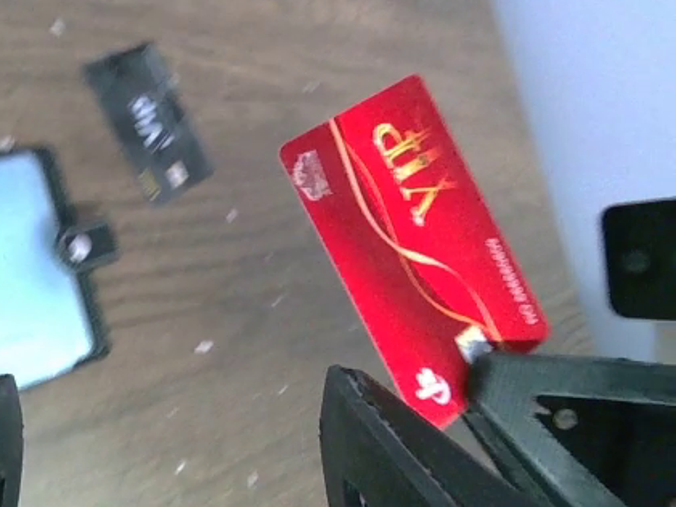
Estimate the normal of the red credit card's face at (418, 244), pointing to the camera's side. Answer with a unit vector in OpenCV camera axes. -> [0.52, -0.04, -0.85]
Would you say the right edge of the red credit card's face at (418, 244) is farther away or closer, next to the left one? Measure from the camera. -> farther away
